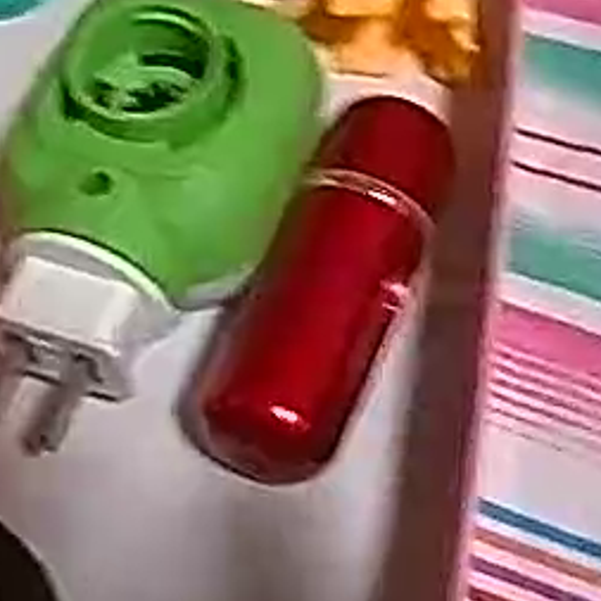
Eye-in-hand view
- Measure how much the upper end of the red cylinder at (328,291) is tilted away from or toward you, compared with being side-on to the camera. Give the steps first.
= Ends: upper (412,105); lower (242,476)
Axis, lower to upper (right, down, forward): x=0.39, y=-0.84, z=0.38
Result: 23° away
